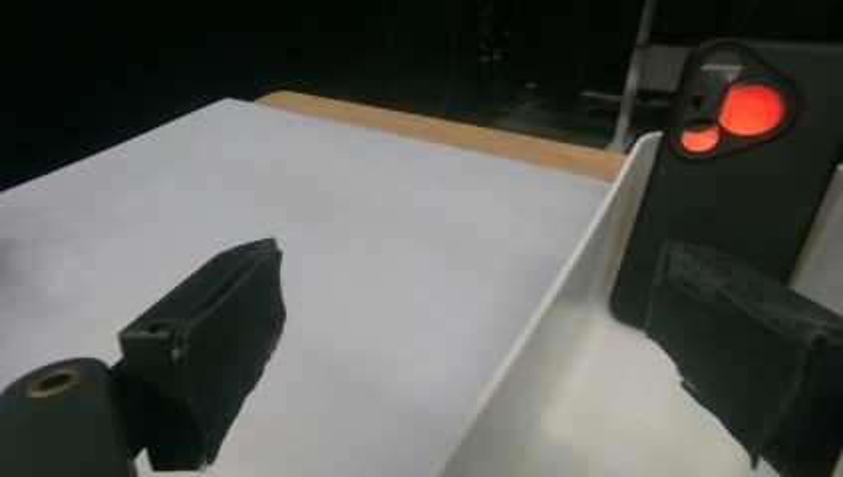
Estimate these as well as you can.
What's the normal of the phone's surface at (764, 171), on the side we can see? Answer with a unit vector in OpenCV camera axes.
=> [-0.52, 0.08, -0.85]
